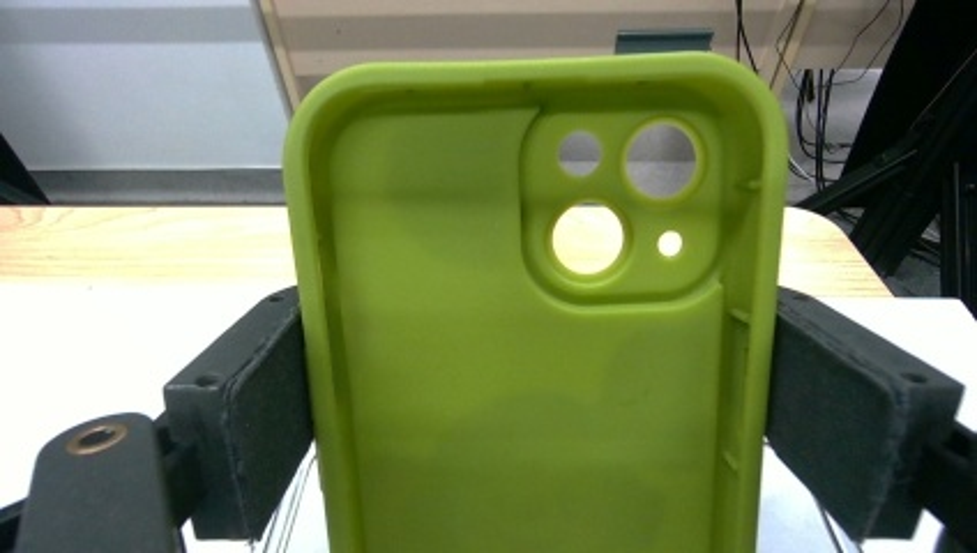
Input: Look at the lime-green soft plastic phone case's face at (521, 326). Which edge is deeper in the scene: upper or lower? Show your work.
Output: Normal (right, down, forward): (-0.01, 0.15, -0.99)
Result: lower
